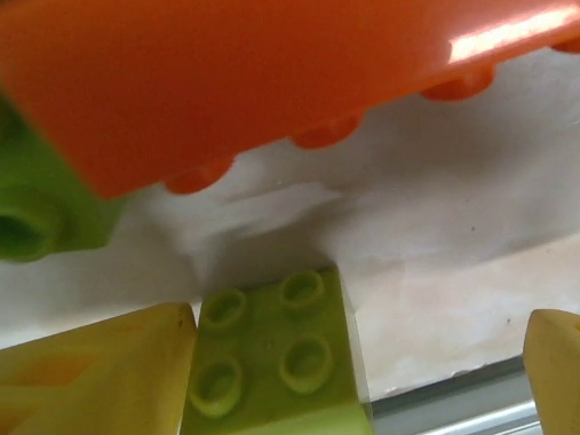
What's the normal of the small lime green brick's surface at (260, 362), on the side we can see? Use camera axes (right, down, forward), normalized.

x=-0.26, y=-0.71, z=-0.65

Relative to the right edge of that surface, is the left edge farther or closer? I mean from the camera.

farther

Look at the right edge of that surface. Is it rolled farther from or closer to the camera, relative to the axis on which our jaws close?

closer

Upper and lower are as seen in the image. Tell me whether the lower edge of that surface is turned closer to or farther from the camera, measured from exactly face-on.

closer

